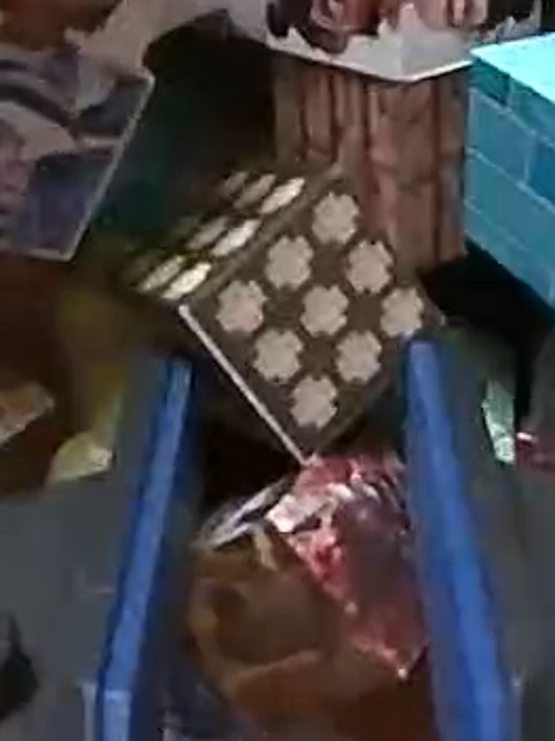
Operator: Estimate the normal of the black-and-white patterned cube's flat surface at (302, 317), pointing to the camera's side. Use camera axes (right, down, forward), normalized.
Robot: (0.28, 0.12, -0.95)
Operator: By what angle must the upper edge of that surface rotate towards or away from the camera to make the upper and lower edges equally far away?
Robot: turn it away from the camera by 5°
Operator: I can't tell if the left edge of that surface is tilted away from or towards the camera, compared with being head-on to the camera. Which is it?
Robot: towards the camera
